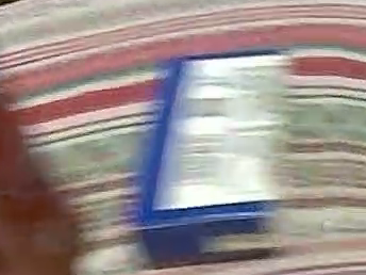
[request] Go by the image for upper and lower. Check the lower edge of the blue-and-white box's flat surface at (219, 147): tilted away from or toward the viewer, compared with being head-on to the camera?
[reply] Toward the viewer.
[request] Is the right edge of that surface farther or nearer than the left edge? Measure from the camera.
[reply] Nearer.
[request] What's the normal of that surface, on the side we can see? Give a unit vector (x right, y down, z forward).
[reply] [-0.17, -0.71, -0.68]
